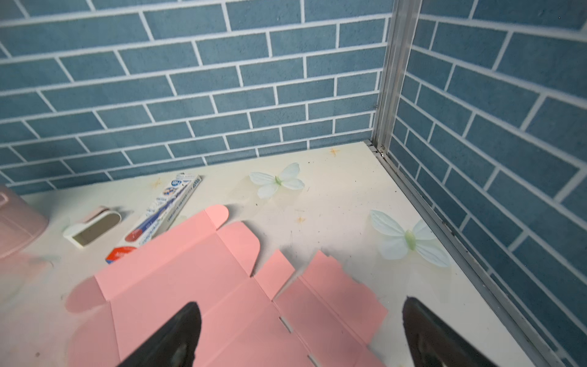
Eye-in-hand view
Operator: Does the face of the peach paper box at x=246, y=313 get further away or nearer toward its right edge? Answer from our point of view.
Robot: Nearer
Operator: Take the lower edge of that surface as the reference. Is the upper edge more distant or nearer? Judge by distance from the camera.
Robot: More distant
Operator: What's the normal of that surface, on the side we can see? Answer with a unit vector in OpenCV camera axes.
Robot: [-0.10, -0.71, -0.70]
